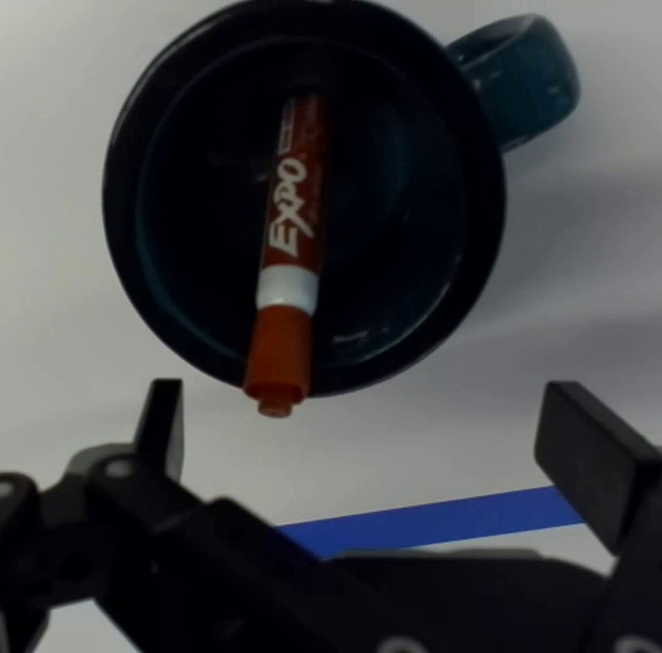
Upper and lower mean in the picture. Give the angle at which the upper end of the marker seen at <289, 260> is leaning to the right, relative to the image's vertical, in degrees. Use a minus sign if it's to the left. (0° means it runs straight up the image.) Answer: 6
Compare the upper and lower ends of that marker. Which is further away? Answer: Upper.
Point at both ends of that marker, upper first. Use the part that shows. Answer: <306, 94> and <273, 417>
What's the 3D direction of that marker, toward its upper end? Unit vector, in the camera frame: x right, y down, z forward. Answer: [0.07, -0.92, 0.38]
